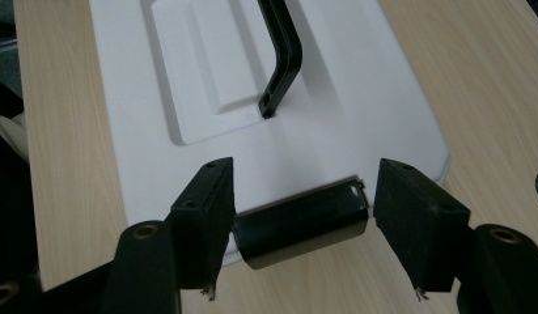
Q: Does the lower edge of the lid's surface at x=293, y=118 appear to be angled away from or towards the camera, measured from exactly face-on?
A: towards the camera
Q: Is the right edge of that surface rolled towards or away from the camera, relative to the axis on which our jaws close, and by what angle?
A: towards the camera by 3 degrees
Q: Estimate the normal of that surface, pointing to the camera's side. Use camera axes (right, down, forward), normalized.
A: (-0.07, -0.27, -0.96)
